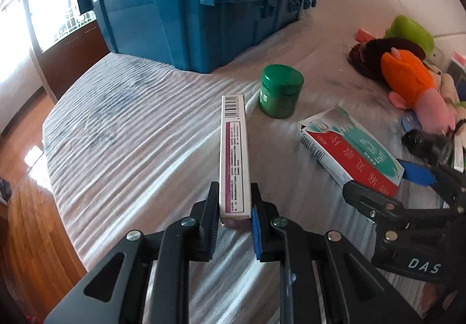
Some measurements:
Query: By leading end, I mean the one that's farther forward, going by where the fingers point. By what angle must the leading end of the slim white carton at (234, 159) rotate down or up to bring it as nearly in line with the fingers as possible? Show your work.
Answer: Ends: upper (233, 94); lower (234, 223)
Axis, lower to upper (right, down, forward): x=0.00, y=-0.85, z=0.52
Fingers: x=-0.01, y=-0.37, z=0.93
Result: turn it down by 37 degrees
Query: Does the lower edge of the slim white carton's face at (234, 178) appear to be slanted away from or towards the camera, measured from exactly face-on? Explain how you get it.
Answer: Normal (right, down, forward): x=-0.03, y=-0.50, z=-0.87
Result: towards the camera
